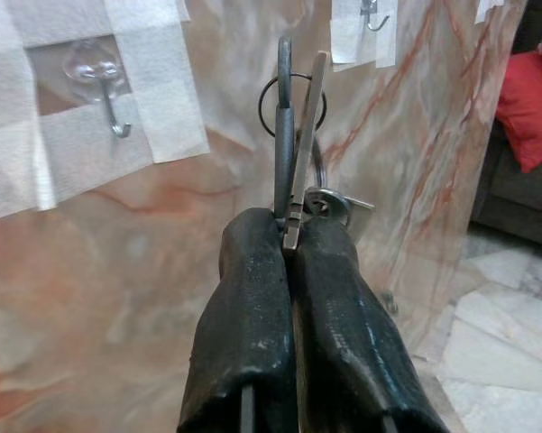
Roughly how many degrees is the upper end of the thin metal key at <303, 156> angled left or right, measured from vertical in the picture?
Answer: 10 degrees right
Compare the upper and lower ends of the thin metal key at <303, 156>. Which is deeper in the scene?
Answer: the upper end
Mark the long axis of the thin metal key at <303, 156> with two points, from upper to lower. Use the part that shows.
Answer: <321, 51> and <286, 253>
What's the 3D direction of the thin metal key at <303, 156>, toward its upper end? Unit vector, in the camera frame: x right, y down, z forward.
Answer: (0.18, -0.96, 0.22)
